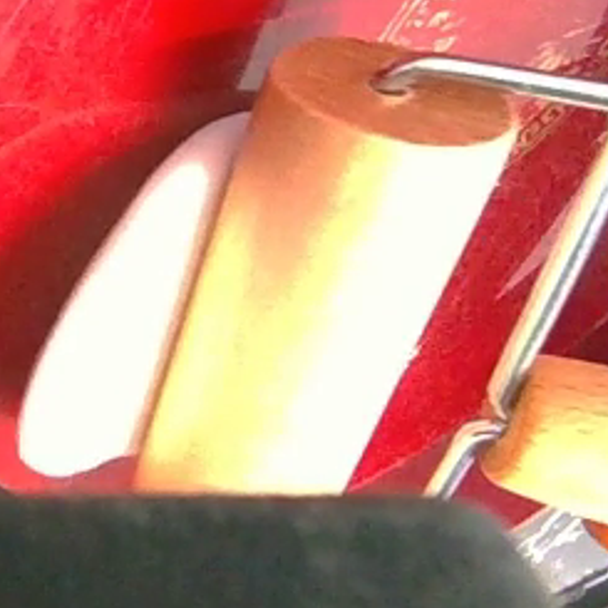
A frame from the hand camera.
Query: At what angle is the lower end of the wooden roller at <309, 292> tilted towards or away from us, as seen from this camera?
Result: 29 deg away
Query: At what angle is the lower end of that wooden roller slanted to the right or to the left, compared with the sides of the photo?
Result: 23 deg left
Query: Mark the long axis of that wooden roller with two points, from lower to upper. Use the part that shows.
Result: <210, 523> and <409, 52>
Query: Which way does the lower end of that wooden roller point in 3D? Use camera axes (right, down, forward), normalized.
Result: x=-0.33, y=0.82, z=0.48
